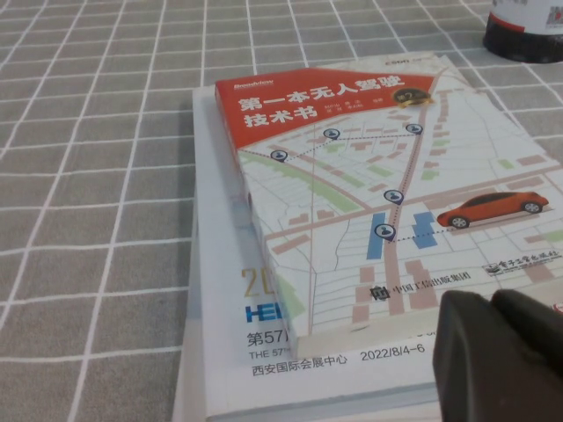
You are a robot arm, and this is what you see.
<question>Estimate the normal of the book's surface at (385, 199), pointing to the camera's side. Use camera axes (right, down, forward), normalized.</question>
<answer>[-0.07, -0.75, -0.66]</answer>
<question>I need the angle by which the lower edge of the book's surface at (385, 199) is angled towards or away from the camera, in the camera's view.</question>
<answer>50 degrees towards the camera.</answer>
